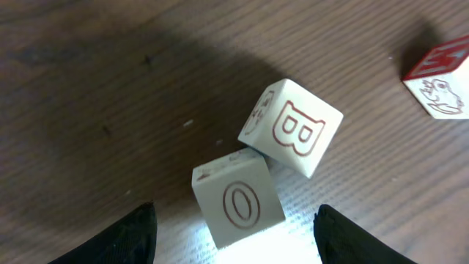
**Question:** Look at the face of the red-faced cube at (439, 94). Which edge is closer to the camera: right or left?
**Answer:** The right edge

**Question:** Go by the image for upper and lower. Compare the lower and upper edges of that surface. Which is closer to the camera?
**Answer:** The upper edge

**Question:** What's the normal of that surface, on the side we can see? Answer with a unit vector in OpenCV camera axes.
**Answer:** [-0.71, 0.70, -0.04]

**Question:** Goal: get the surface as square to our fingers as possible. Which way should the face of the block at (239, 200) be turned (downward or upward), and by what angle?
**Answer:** Turn it downward by 24 deg

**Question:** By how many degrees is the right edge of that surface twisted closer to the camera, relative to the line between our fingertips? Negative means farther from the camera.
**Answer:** -7

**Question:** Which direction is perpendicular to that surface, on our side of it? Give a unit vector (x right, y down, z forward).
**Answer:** [0.12, 0.04, -0.99]

